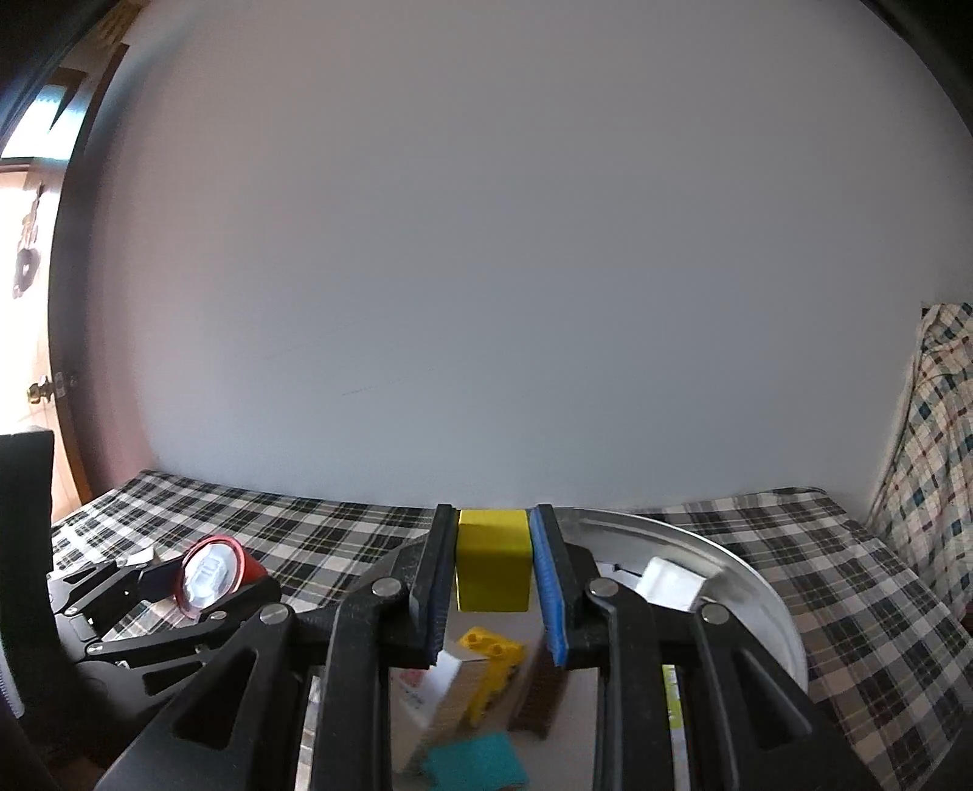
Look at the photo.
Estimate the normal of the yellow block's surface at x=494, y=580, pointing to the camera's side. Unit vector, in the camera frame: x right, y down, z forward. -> x=-0.02, y=0.28, z=-0.96
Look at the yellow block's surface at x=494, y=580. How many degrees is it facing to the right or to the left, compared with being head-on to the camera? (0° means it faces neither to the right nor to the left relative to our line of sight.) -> 0 deg.
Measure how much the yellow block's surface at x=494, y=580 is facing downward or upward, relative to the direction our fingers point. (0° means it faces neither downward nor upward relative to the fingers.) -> 5 deg down.
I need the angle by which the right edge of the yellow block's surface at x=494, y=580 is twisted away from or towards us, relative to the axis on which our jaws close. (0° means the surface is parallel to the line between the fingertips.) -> 1 deg towards.
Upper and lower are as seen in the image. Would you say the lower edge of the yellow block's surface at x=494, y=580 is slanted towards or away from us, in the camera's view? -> Away.
